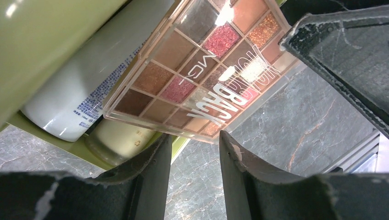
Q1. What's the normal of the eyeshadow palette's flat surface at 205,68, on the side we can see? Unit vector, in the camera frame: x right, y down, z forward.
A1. [0.37, 0.66, -0.65]

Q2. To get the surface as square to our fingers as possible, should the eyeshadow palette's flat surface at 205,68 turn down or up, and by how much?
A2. turn it 5° down

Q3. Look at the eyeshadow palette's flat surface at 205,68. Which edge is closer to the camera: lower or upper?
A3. the upper edge

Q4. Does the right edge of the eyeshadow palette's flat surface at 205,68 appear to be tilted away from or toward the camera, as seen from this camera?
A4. away from the camera

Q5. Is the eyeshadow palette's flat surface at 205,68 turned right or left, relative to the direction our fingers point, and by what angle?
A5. 22° right

